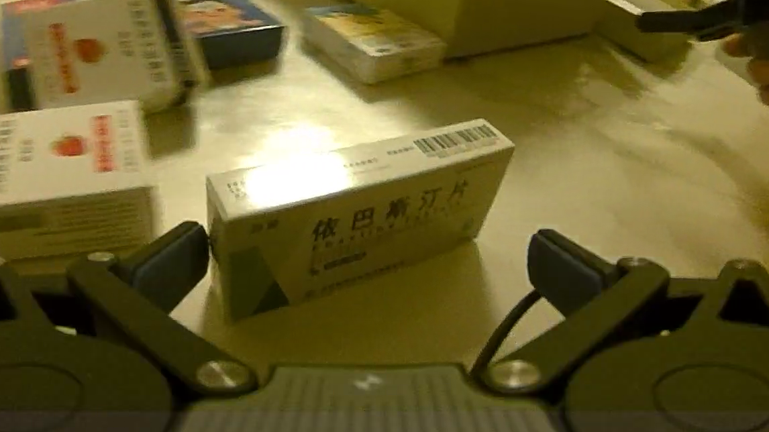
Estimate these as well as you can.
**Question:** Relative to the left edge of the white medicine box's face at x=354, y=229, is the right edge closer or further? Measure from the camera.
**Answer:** further

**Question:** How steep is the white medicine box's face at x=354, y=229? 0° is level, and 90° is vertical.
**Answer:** 87 degrees

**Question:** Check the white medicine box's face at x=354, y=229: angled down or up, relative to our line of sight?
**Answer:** down

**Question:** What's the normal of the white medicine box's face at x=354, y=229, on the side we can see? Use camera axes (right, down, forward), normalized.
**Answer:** [0.52, 0.64, -0.57]

